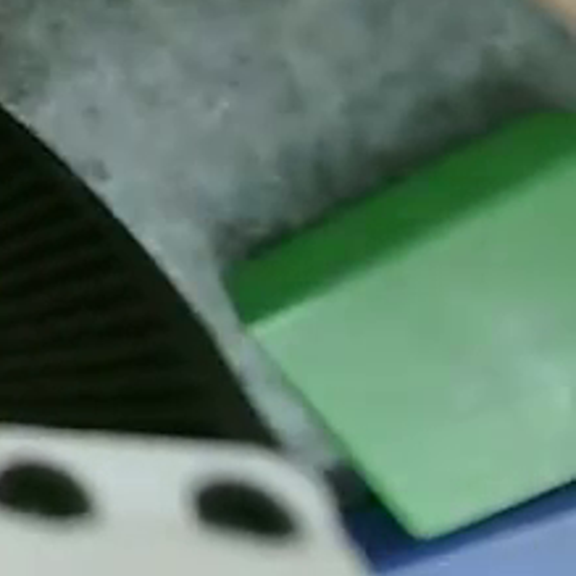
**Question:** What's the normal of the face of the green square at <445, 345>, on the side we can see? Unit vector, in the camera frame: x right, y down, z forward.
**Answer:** x=0.20, y=0.60, z=-0.77

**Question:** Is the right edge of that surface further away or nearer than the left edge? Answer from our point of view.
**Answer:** Further away.

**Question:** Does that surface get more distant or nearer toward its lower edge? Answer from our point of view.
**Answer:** More distant.

